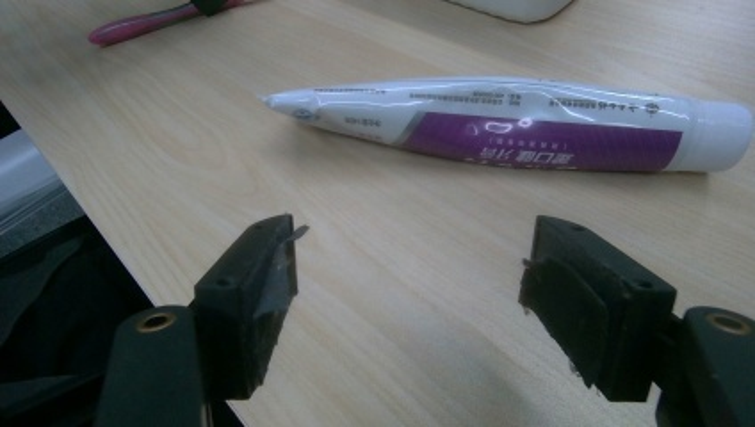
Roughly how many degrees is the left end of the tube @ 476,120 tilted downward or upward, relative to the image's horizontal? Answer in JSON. {"direction": "up", "degrees": 5}
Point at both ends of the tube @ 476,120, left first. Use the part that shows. 266,101 and 748,145
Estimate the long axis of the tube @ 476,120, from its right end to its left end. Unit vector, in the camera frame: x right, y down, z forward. x=-0.97, y=-0.14, z=0.19
